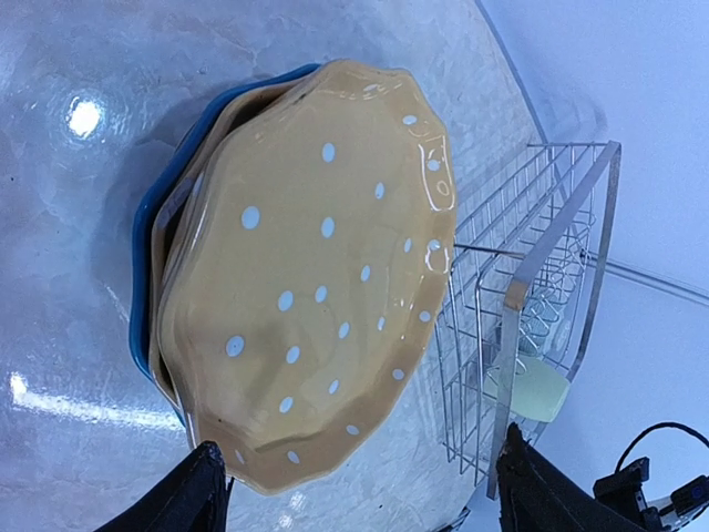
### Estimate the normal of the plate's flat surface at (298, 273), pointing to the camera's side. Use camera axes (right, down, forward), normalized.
(0.80, 0.25, -0.54)

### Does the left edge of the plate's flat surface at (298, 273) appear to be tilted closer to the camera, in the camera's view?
yes

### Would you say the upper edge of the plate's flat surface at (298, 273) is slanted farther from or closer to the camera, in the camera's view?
closer

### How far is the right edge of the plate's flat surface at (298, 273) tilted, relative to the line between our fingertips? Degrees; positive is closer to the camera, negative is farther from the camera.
-53

